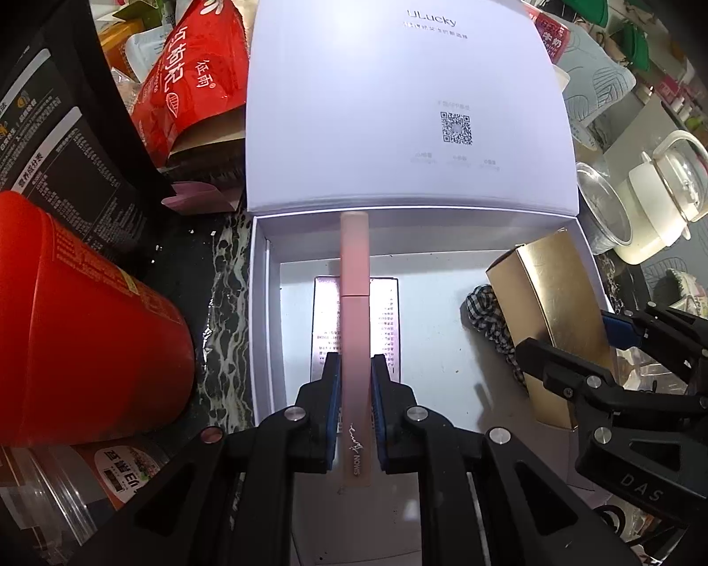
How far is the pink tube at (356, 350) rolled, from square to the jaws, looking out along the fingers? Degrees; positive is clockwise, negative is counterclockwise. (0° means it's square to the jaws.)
-1

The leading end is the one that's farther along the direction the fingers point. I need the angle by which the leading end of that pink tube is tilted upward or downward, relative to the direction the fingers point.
67° up.

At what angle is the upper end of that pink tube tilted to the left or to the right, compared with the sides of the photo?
0°.

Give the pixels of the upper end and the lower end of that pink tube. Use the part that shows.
(354, 211) and (356, 487)

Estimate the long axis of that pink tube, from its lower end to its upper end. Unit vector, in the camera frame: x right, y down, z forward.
(-0.01, -0.99, 0.16)

